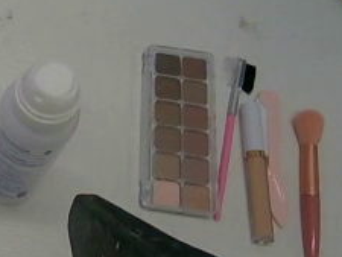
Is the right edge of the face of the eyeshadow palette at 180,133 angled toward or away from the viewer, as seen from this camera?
Away from the viewer.

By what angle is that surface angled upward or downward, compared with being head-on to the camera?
23° upward.

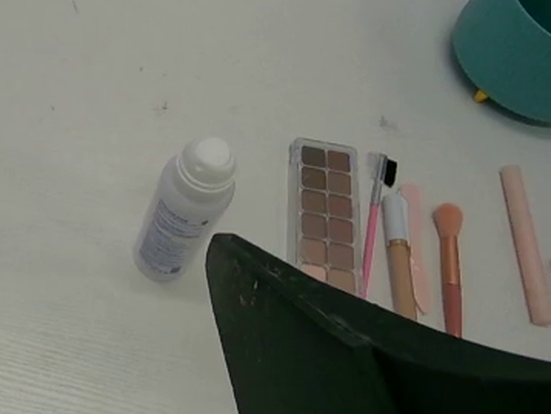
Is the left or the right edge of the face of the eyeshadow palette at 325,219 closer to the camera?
The left edge.

